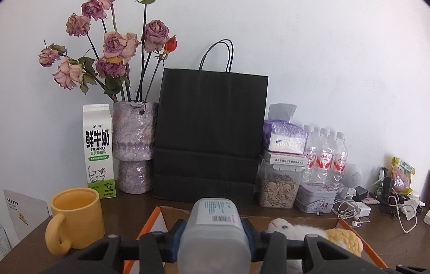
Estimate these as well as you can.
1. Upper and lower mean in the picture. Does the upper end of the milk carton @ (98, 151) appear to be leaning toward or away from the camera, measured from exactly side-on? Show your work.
Ends: upper (98, 103); lower (102, 199)
Axis, lower to upper (right, down, forward): (0.06, -0.99, -0.09)
Result: Toward the camera
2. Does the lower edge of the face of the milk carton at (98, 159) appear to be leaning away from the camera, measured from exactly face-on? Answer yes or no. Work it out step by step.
Normal (right, down, forward): (0.62, 0.13, -0.78)
Result: Yes
